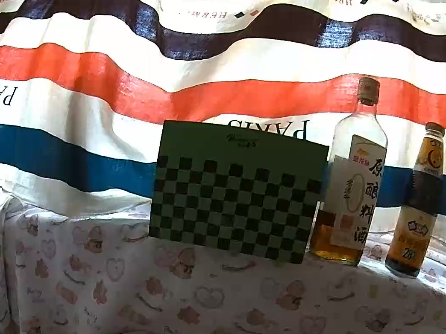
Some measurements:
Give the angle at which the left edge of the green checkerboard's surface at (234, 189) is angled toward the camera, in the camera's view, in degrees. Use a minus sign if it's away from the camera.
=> -5
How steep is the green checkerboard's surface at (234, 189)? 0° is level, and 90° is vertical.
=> 86°
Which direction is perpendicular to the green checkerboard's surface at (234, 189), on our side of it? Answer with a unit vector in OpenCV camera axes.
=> (-0.14, -0.03, -0.99)
